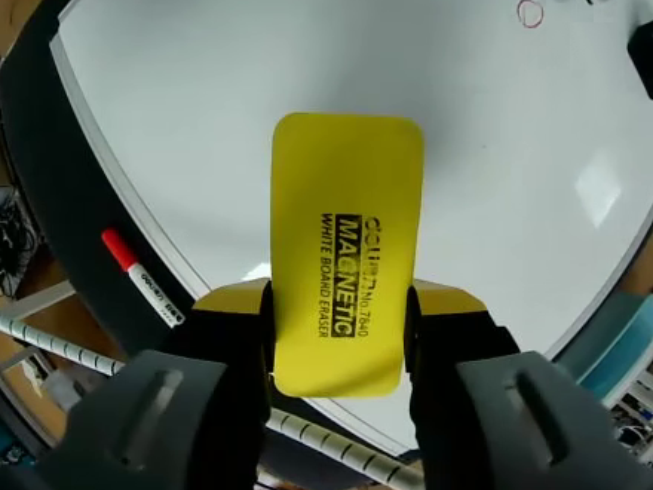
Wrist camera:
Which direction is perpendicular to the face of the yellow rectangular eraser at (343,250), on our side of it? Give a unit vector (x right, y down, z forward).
[0.03, 0.19, -0.98]
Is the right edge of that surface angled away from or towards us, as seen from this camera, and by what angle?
away from us by 5 degrees
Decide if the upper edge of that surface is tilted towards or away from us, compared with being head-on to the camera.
towards us
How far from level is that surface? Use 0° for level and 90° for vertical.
5 degrees
